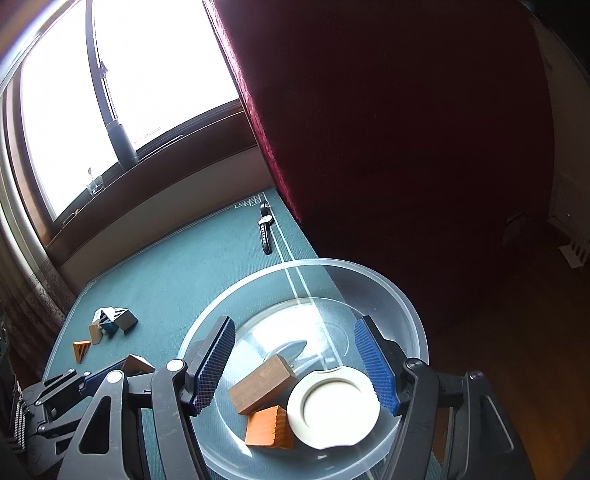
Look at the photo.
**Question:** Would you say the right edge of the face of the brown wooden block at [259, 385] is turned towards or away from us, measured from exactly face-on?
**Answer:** Towards.

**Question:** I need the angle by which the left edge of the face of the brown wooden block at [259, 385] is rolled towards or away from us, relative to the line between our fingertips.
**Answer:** Away by 25 degrees.

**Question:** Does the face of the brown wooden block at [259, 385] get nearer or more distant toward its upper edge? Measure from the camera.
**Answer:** More distant.

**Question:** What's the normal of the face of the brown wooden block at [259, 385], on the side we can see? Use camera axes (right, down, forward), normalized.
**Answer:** [-0.43, -0.70, -0.57]

